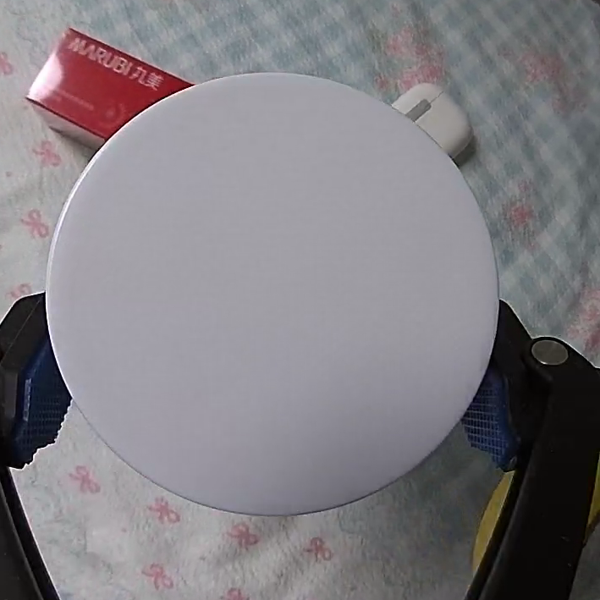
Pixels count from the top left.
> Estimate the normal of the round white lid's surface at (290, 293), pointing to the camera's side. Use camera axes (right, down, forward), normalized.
[0.13, 0.07, -0.99]
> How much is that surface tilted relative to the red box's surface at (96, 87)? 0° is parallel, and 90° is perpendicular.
4 degrees
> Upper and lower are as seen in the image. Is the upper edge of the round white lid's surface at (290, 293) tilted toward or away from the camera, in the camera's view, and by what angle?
toward by 3 degrees
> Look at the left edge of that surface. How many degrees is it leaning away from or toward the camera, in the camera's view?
toward by 7 degrees
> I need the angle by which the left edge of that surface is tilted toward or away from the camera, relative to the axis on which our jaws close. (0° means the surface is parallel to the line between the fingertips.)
toward by 3 degrees
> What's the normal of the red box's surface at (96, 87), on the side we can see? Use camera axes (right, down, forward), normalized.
[0.18, 0.02, -0.98]
